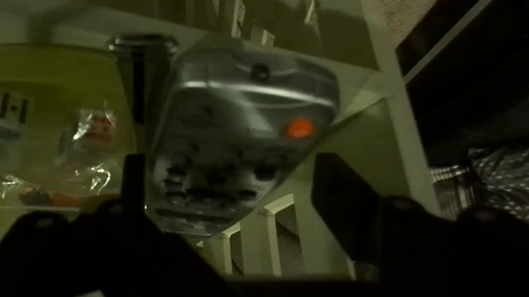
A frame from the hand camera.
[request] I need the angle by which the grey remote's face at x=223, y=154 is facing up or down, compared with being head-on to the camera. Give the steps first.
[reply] Normal (right, down, forward): [0.01, 0.87, -0.49]
Result: down by 62°
